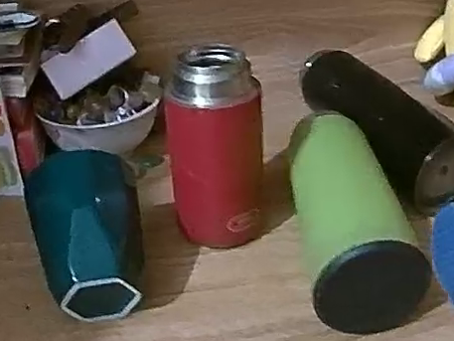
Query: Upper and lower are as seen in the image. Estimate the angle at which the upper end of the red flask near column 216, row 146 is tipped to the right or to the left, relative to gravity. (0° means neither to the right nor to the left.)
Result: to the left by 2 degrees
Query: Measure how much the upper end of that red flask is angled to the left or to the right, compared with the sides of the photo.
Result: to the left by 5 degrees
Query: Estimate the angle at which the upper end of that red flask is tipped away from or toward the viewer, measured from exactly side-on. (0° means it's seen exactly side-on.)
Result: toward the viewer by 24 degrees
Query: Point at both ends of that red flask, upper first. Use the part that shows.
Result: column 208, row 45 and column 225, row 246
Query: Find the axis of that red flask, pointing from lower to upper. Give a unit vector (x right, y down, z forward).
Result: [-0.07, -0.90, -0.43]
